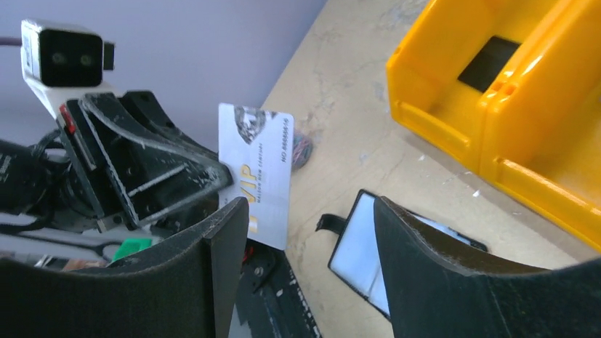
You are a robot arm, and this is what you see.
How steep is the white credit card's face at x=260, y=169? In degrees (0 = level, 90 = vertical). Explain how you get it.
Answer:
Normal (right, down, forward): x=-0.48, y=0.25, z=-0.84
Up: x=-0.77, y=-0.31, z=-0.56
Result: 40 deg.
